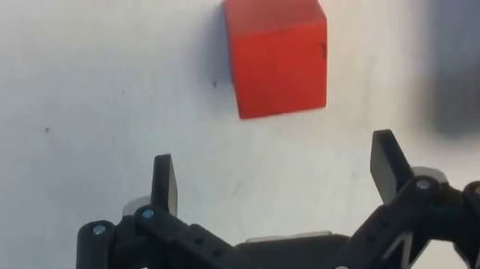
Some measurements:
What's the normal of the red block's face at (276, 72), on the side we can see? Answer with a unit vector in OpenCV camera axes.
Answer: (0.10, 0.52, -0.85)
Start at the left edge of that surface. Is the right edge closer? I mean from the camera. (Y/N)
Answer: N
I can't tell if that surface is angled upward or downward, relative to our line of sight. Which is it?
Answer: Downward
